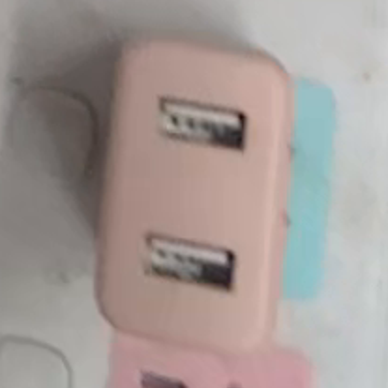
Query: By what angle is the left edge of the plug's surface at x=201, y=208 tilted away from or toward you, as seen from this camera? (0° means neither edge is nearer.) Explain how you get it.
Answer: Normal (right, down, forward): [0.00, 0.12, -0.99]
Result: 0 degrees
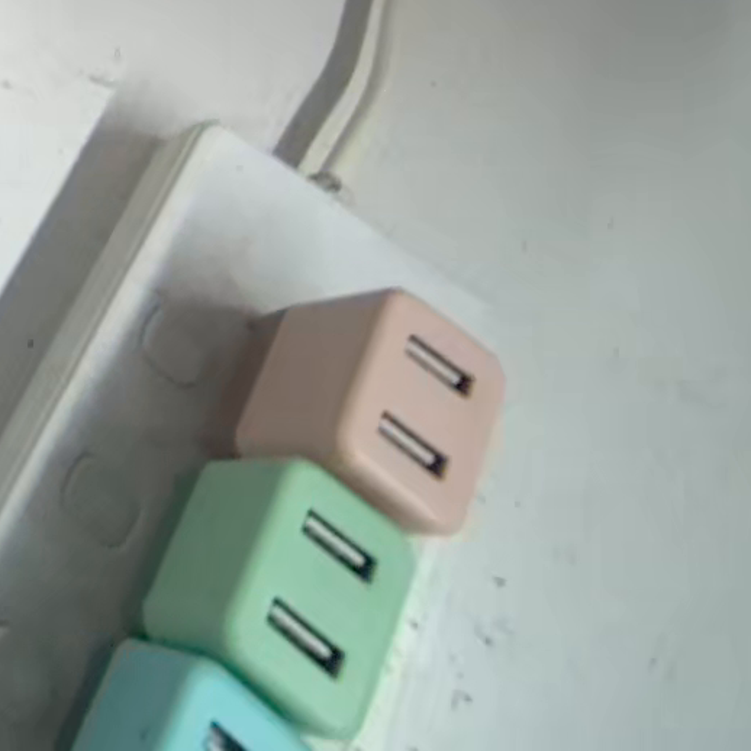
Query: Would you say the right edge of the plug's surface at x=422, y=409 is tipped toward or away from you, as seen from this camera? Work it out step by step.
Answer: Normal (right, down, forward): [0.59, -0.16, -0.79]
Result: Away from me
